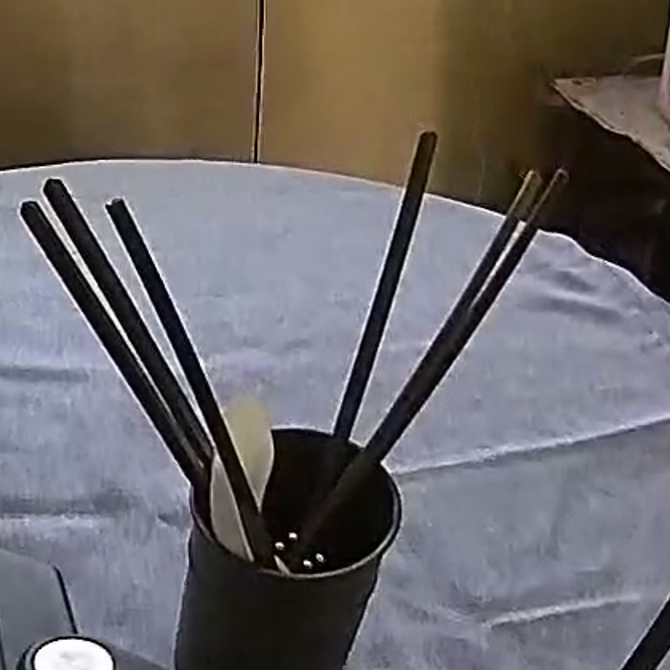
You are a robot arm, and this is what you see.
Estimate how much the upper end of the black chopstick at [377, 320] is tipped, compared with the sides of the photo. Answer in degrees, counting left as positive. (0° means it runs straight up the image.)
-17
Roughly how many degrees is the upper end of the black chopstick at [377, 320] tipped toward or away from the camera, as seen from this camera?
3 degrees toward
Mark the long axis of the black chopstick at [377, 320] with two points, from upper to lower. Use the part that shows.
[428, 129] and [313, 508]
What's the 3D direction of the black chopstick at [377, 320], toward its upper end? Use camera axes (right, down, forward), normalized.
x=0.30, y=-0.95, z=-0.08
